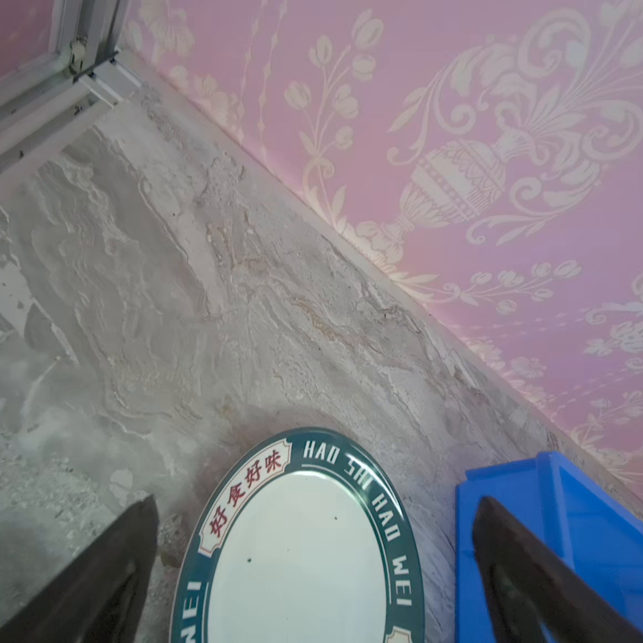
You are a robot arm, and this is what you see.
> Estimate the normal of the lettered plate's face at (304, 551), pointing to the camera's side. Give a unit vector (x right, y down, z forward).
x=0.59, y=-0.31, z=-0.74
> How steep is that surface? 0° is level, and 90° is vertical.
5 degrees
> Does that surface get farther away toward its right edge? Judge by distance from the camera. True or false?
true
